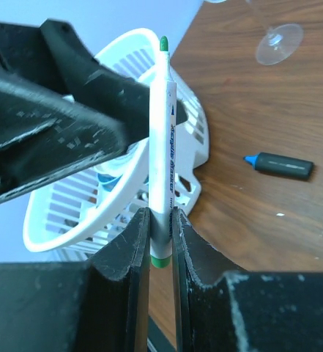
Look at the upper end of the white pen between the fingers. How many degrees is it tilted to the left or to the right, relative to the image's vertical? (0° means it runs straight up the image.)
Right by 2 degrees.

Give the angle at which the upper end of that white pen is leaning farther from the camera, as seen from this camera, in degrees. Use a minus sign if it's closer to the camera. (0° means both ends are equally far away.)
-3

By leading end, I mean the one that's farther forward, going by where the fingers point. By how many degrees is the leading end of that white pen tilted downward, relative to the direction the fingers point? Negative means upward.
-48

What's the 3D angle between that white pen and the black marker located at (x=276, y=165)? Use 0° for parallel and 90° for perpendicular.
84 degrees.

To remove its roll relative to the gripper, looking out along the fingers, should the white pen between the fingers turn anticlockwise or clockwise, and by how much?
Turn it anticlockwise by 2 degrees.

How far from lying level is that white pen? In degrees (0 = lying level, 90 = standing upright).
27 degrees.

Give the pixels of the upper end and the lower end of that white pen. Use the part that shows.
(x=165, y=37) and (x=158, y=267)

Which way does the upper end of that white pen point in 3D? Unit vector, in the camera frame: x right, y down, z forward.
x=0.03, y=-0.99, z=-0.12

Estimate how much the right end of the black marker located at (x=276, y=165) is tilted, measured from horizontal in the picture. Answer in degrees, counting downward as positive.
12

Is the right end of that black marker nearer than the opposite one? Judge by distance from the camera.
Yes.

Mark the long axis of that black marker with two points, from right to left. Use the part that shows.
(x=312, y=172) and (x=244, y=158)

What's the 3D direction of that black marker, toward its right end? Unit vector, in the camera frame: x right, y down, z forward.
x=0.64, y=0.22, z=-0.74

